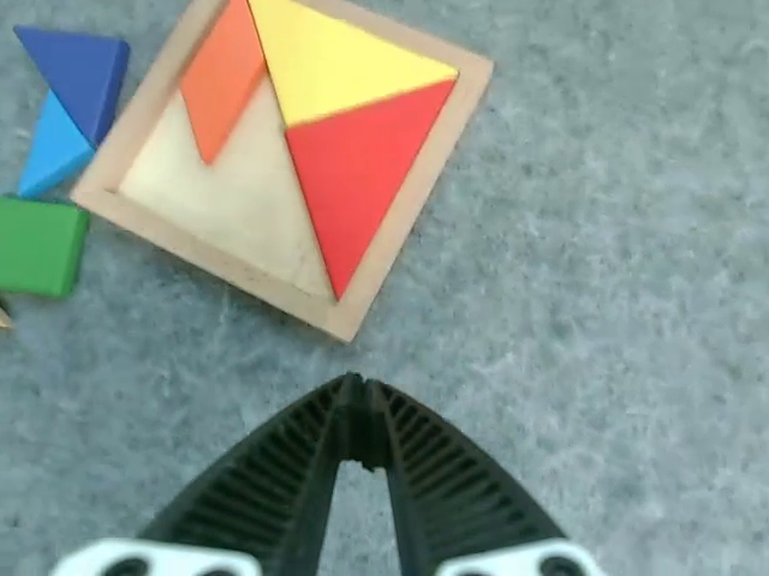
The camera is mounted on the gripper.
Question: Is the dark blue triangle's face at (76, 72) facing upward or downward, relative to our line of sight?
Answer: Up

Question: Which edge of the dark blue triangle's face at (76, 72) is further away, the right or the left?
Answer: Left

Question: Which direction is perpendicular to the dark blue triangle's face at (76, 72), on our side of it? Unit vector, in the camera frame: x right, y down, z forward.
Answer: (-0.07, -0.18, -0.98)

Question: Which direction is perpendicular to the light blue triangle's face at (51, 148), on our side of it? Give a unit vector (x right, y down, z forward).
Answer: (-0.09, -0.17, -0.98)

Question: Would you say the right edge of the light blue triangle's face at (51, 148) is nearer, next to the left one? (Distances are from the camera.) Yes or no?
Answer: Yes

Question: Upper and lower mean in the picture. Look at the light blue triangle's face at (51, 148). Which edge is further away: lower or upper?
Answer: Upper

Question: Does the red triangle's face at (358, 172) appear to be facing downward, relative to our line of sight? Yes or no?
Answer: No

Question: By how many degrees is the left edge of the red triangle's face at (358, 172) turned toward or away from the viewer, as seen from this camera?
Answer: 7° away

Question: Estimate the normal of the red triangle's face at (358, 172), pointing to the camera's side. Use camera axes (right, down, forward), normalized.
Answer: (-0.06, -0.18, -0.98)

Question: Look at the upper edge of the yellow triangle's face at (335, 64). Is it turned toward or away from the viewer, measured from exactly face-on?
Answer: Away

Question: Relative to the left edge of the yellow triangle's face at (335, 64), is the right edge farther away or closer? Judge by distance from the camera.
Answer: Closer

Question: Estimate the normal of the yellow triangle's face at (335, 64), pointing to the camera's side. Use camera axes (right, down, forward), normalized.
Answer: (-0.07, -0.20, -0.98)

